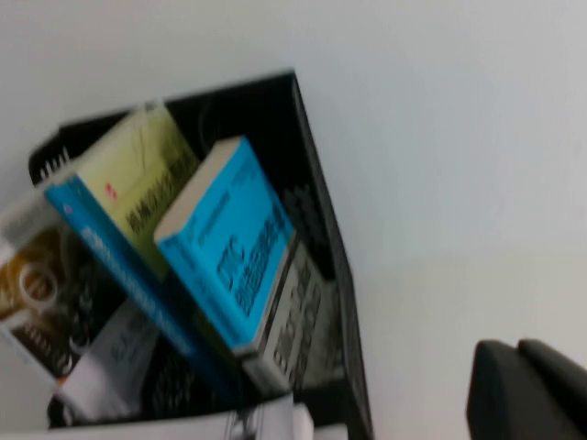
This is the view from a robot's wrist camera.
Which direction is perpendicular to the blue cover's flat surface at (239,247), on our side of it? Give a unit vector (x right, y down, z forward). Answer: [0.89, -0.29, -0.34]
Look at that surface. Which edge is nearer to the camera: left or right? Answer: The left edge.
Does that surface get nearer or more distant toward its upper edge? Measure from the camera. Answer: More distant.
